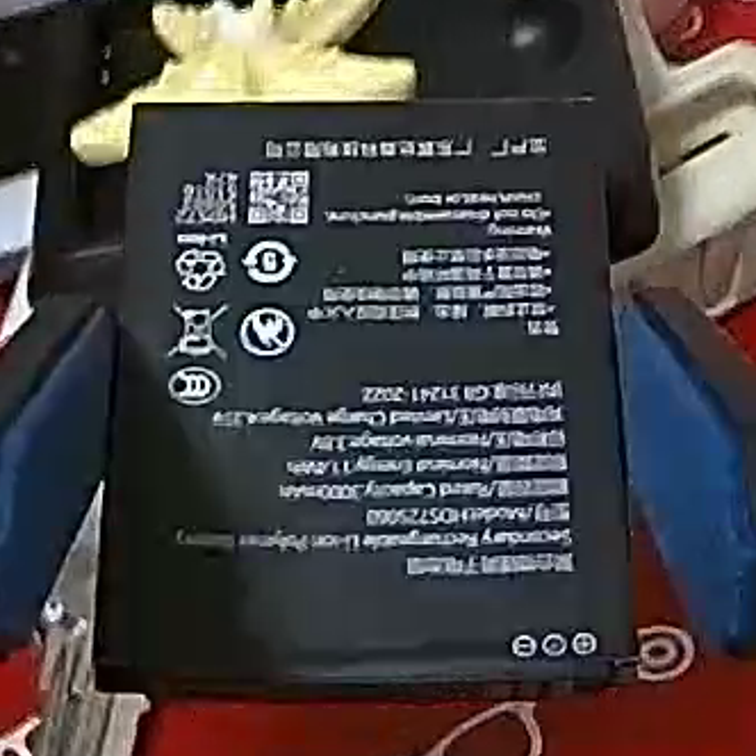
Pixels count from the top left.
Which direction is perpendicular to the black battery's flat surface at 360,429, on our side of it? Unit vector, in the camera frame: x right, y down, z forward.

(-0.07, -0.44, -0.89)

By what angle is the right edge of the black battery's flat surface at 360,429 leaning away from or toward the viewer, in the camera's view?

5 degrees toward the viewer.

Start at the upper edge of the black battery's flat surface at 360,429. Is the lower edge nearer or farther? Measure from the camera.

Nearer.

